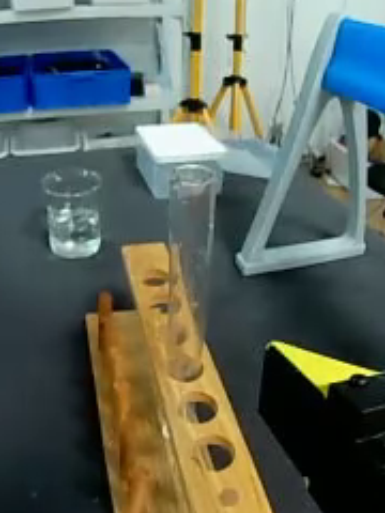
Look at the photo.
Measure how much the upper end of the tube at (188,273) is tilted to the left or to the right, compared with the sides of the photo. to the right by 4°
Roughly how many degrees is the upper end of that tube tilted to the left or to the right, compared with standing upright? to the left by 1°
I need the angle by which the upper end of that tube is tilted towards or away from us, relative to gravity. towards us by 2°
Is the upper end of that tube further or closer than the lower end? closer
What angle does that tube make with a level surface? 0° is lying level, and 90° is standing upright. 87°
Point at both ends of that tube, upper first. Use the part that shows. (194,165) and (179,381)
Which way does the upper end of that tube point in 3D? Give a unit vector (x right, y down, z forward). (0.05, -0.80, -0.60)
